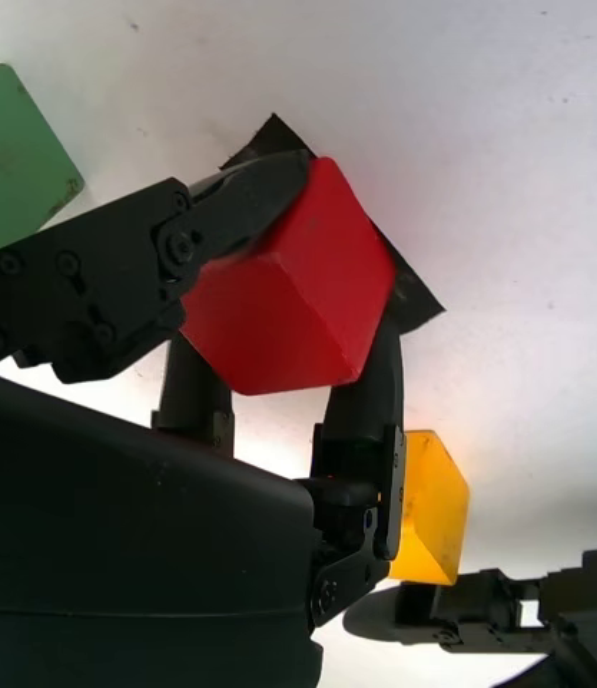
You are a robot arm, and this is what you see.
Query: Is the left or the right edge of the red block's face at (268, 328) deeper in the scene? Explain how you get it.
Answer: Normal (right, down, forward): (-0.23, 0.67, -0.70)
Result: The left edge
